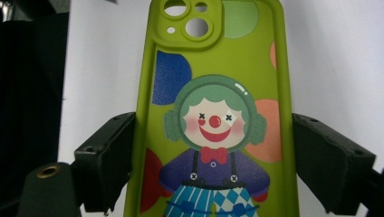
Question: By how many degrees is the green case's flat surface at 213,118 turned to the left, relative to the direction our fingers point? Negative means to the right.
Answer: 1

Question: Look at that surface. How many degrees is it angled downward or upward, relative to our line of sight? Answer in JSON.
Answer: {"direction": "up", "degrees": 12}

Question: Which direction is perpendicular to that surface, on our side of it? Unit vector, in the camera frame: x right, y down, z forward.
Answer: x=-0.01, y=-0.26, z=-0.97

